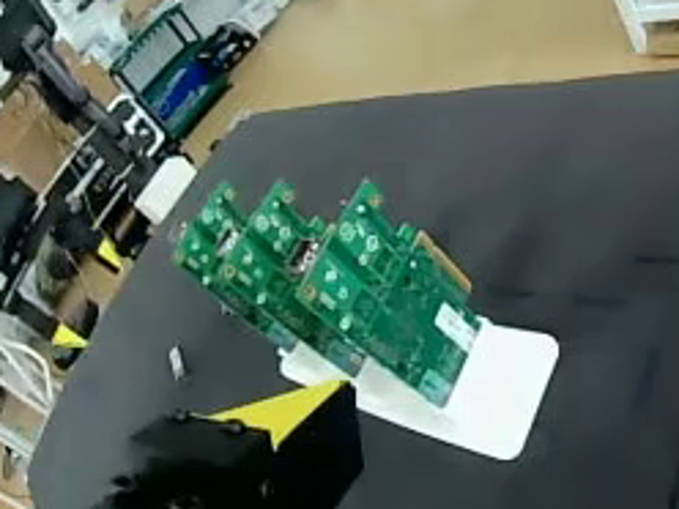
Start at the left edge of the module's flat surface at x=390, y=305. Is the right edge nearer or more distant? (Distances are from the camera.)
More distant.
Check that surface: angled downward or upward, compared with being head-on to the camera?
Down.
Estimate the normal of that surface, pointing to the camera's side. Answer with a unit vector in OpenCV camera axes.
x=0.60, y=0.11, z=-0.79
